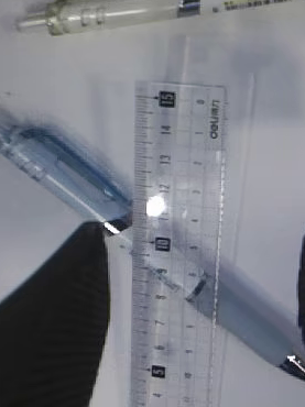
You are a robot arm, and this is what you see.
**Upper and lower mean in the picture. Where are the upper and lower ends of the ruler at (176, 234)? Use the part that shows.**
(177, 84) and (175, 406)

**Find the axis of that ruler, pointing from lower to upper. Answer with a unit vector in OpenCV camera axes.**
[-0.01, -0.91, -0.42]

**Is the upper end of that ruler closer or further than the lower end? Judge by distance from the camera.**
closer

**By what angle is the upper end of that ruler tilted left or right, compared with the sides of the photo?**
0 degrees

